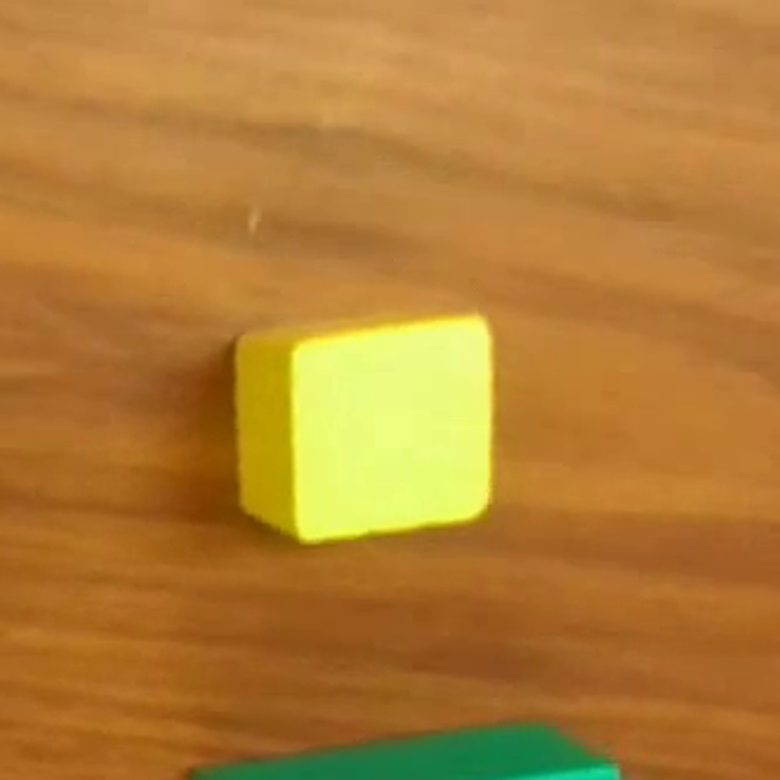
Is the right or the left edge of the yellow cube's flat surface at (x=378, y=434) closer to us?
the left edge
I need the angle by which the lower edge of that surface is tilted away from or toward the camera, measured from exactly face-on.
9 degrees away from the camera
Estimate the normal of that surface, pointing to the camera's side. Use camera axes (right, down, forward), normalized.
[0.31, 0.13, -0.94]
